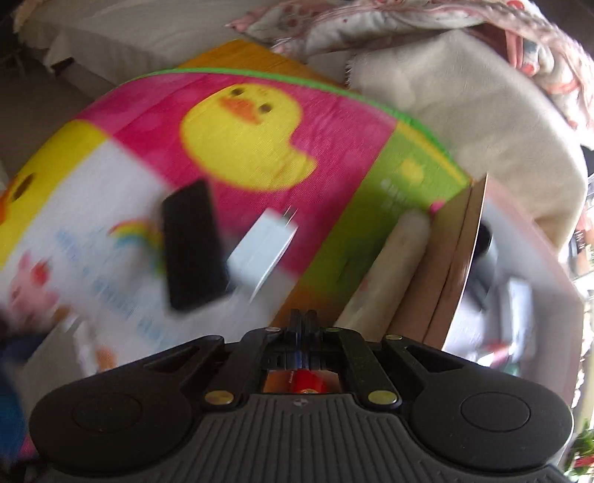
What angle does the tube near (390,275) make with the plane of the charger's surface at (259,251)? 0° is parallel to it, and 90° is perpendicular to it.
1°
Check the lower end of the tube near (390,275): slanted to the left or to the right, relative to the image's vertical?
to the left
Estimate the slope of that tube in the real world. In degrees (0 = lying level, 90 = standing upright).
0°
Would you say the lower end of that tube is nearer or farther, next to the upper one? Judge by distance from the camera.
nearer
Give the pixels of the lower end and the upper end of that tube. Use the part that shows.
(356,338) and (419,211)
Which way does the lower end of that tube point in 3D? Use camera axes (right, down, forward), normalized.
x=-0.55, y=0.71, z=-0.45
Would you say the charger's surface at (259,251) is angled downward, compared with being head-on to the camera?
no
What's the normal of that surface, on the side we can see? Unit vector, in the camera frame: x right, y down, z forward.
x=0.24, y=-0.36, z=-0.90
